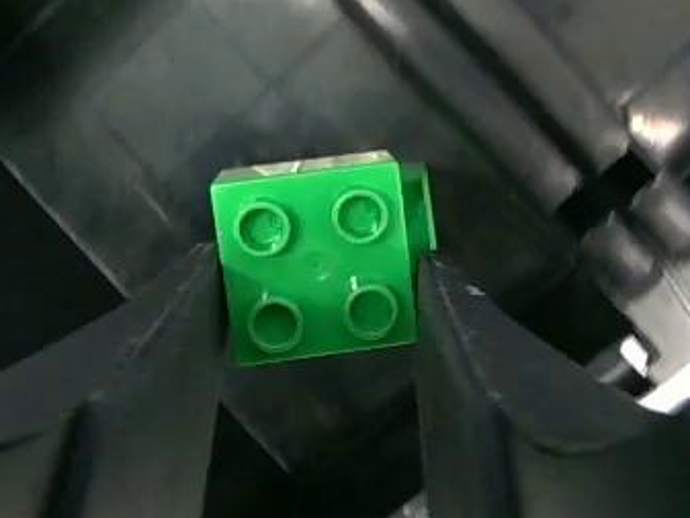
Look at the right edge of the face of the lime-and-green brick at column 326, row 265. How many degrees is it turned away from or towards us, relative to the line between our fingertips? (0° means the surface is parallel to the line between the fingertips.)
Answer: Away by 1 degree
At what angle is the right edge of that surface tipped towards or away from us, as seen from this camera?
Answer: Towards by 1 degree
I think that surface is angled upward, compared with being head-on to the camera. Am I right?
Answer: No
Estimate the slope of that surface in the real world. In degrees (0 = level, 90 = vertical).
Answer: 6 degrees
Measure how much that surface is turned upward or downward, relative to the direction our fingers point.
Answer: Up by 45 degrees
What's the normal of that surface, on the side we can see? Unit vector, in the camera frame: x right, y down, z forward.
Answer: (0.01, 0.20, -0.98)
